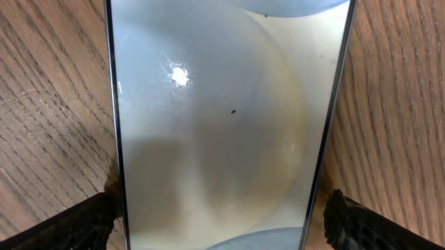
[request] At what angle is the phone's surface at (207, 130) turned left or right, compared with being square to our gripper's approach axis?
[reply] 0°
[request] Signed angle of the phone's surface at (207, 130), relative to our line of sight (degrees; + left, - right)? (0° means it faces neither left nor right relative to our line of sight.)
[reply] 4
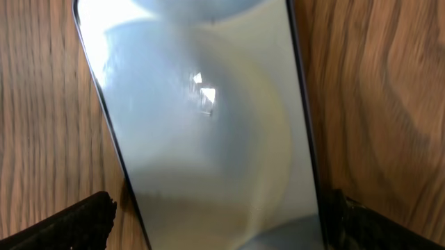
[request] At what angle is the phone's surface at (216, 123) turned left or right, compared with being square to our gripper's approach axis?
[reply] 5° left
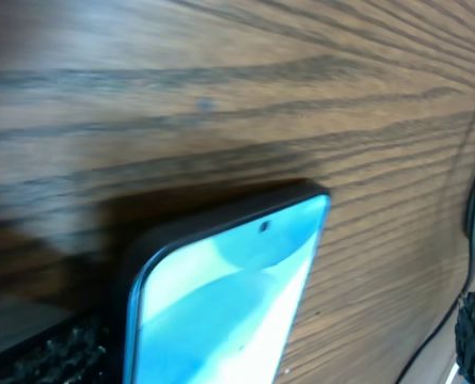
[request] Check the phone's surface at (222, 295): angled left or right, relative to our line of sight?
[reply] Right
